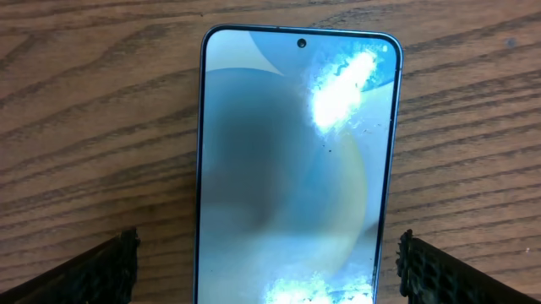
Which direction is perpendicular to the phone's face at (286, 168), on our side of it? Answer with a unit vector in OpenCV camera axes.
[-0.02, 0.12, -0.99]
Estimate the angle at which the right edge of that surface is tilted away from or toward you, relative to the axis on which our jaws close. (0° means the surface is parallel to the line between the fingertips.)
toward by 1°
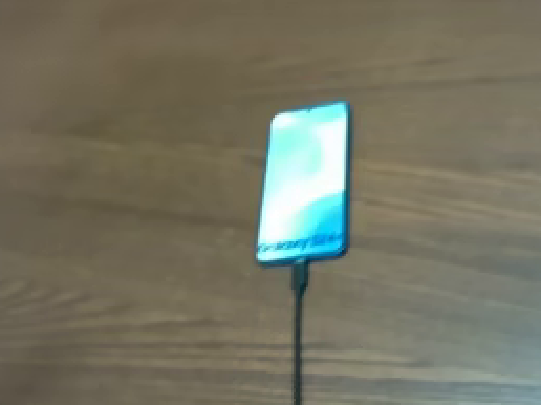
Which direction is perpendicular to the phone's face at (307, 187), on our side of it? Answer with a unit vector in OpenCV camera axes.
[-0.38, -0.56, -0.74]
